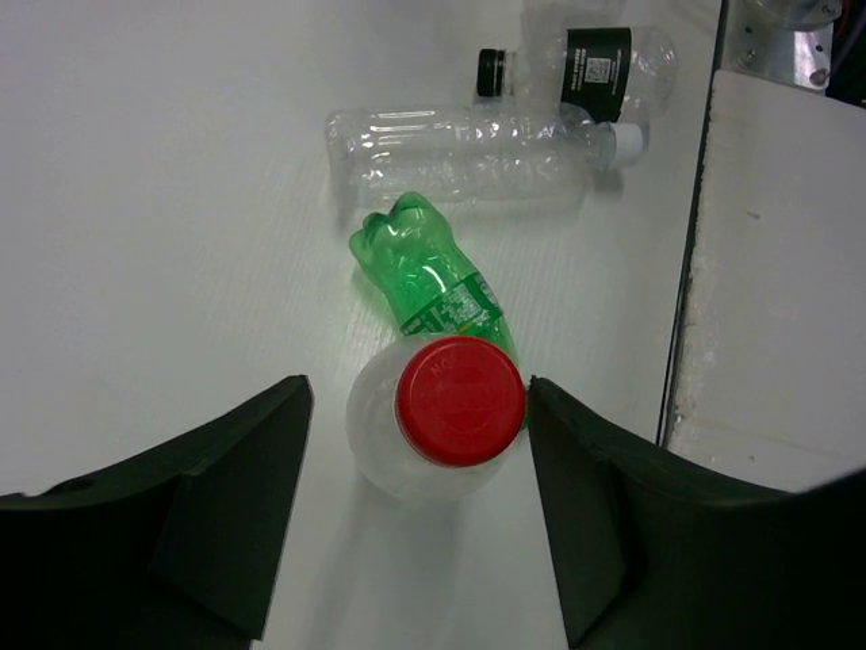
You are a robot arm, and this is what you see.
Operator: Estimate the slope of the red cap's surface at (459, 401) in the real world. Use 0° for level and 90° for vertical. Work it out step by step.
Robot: Normal (right, down, forward): (0.06, -0.24, -0.97)
Up: (0.06, -0.23, -0.97)
Result: 1 degree.
